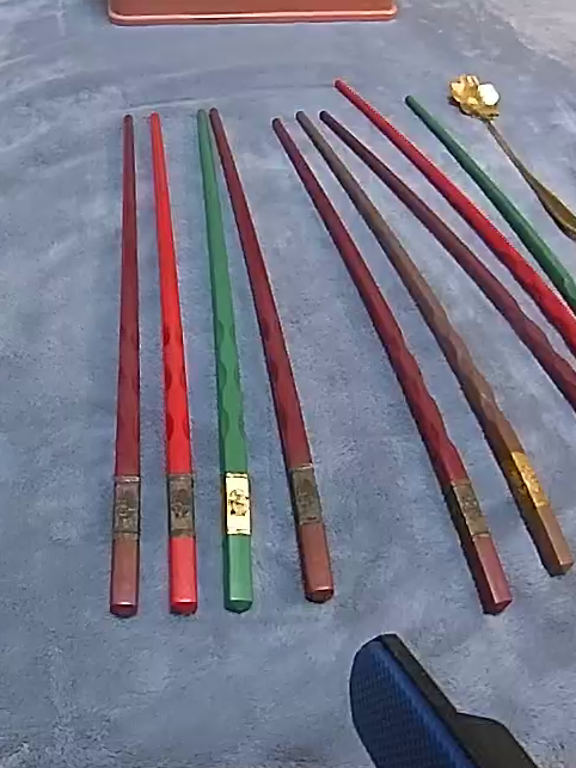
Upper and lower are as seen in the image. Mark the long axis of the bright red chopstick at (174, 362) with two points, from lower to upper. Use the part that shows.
(184, 613) and (153, 112)
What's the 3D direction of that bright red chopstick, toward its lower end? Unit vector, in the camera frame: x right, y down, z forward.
x=0.14, y=0.77, z=-0.62
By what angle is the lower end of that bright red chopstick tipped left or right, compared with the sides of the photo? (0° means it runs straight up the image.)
4 degrees right
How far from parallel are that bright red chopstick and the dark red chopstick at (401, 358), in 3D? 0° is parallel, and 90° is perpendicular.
7 degrees
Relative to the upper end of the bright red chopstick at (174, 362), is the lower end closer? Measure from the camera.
yes
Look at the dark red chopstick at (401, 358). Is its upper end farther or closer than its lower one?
farther
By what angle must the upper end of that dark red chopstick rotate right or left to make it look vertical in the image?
turn it 25 degrees right
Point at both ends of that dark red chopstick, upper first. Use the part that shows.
(273, 119) and (500, 611)
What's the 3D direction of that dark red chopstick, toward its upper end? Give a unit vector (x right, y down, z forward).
x=-0.26, y=-0.75, z=0.61
